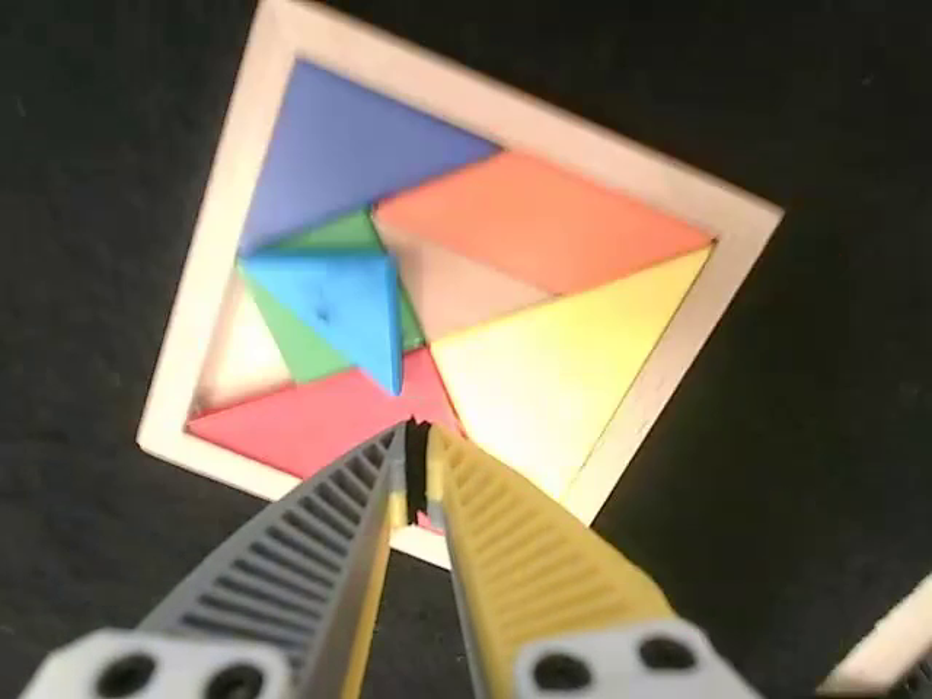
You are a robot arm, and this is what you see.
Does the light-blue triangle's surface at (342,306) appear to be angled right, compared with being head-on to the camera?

No.

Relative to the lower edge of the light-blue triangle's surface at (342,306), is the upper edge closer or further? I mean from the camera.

Closer.

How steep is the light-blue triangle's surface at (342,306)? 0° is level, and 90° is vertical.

5 degrees.

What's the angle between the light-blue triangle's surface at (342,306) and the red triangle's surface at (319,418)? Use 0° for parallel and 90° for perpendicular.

6 degrees.

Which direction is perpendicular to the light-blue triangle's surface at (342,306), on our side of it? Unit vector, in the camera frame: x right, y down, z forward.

x=-0.13, y=0.34, z=-0.93

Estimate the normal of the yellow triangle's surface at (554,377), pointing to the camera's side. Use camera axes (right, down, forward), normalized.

x=-0.05, y=0.33, z=-0.94

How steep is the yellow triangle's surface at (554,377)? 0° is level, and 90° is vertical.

1 degree.

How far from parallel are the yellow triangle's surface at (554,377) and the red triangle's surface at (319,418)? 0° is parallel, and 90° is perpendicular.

2 degrees.

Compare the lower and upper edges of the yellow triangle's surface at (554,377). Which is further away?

Lower.

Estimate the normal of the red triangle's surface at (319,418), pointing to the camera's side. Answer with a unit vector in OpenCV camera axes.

x=-0.03, y=0.35, z=-0.94

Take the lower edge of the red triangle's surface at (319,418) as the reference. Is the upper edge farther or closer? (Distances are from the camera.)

Closer.

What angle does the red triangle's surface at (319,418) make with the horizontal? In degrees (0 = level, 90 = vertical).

1 degree.

